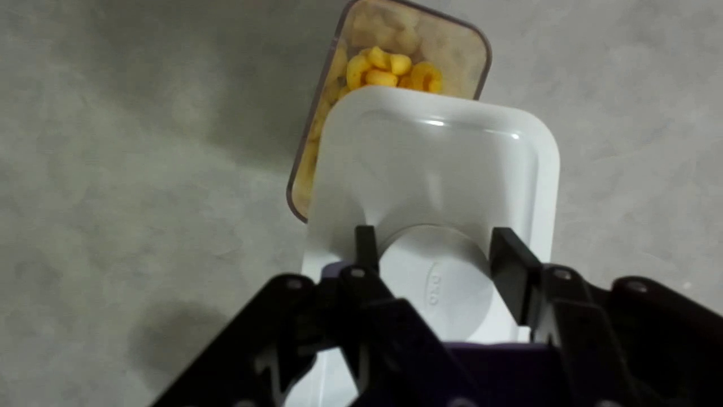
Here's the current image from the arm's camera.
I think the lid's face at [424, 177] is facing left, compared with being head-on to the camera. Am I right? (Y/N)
N
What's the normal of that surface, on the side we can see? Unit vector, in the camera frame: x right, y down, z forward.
[0.13, 0.05, -0.99]
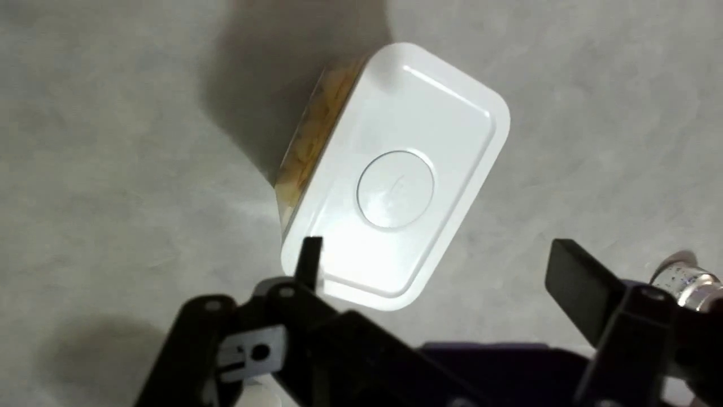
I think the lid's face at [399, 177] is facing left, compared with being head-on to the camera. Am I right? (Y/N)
N
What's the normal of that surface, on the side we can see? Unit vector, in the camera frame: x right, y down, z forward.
[0.25, 0.37, -0.90]
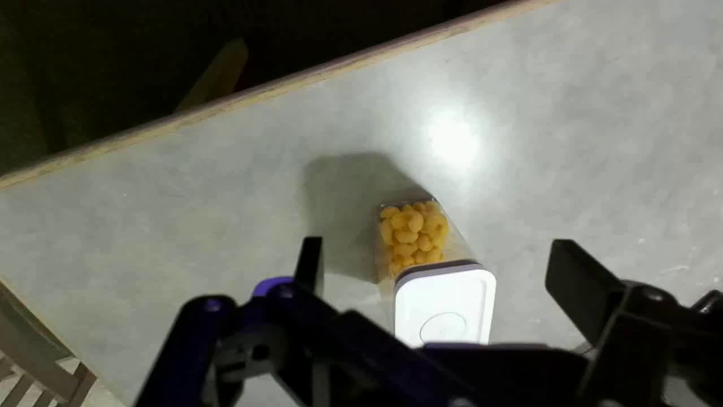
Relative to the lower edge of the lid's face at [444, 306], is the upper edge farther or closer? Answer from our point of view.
closer
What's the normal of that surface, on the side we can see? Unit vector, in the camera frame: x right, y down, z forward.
[0.17, 0.52, -0.83]
